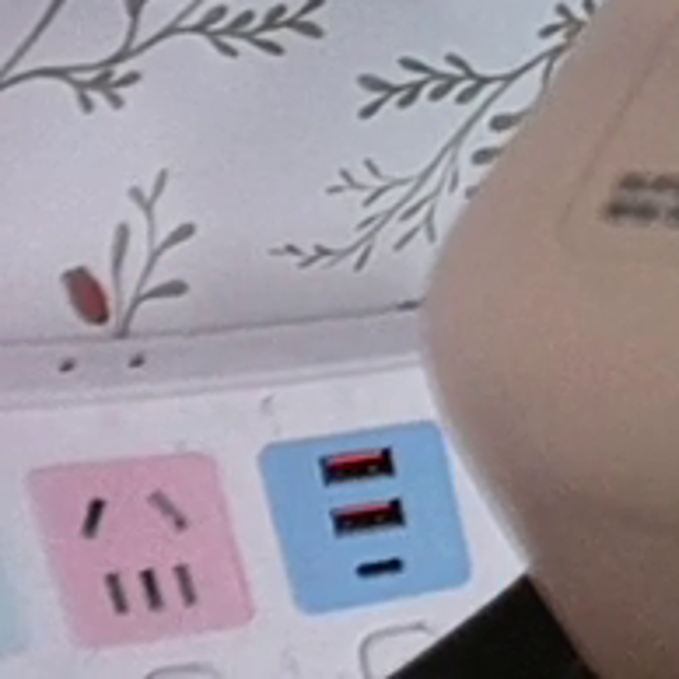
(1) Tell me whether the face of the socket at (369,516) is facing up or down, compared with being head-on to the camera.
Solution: Down.
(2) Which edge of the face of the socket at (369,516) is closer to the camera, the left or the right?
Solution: Left.
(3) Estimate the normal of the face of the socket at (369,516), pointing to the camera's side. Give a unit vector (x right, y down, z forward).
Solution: x=0.16, y=0.29, z=-0.94
